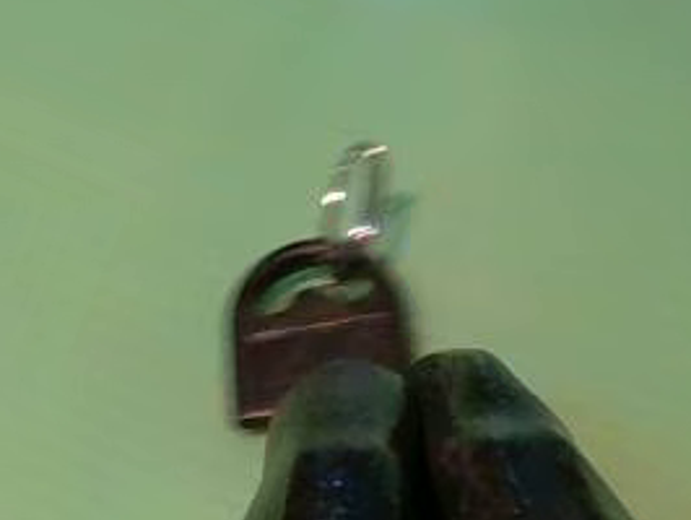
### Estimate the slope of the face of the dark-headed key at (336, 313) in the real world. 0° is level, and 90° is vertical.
2°

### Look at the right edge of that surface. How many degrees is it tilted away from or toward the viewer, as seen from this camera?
toward by 12°

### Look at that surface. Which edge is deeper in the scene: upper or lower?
upper

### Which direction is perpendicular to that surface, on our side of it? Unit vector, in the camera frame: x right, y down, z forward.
(-0.17, -0.62, -0.77)

